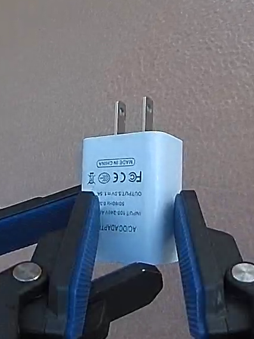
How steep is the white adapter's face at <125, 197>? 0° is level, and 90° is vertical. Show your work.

Normal (right, down, forward): x=-0.49, y=-0.07, z=-0.87
Up: x=-0.52, y=-0.20, z=-0.83
Result: 8 deg

